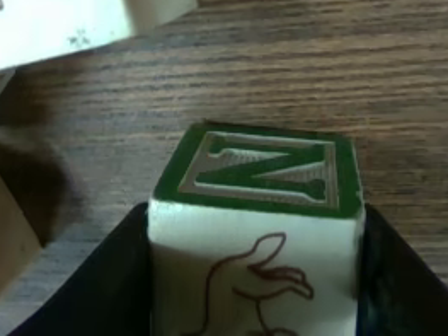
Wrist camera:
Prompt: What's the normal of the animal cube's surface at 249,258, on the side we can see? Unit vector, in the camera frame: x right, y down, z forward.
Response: (-0.13, 0.48, -0.87)

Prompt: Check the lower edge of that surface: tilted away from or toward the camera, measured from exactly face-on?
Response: away

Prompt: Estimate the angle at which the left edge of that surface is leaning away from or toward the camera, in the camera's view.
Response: away by 6 degrees

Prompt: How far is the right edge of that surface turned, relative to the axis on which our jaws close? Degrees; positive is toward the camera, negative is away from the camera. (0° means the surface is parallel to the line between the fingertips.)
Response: 4

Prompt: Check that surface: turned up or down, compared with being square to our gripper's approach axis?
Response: up

